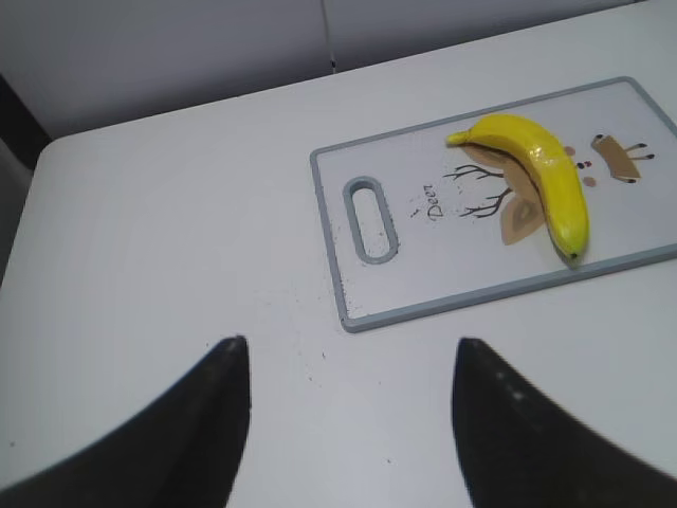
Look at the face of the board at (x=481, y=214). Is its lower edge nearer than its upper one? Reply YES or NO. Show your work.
Normal (right, down, forward): [-0.19, -0.56, -0.81]
Result: YES
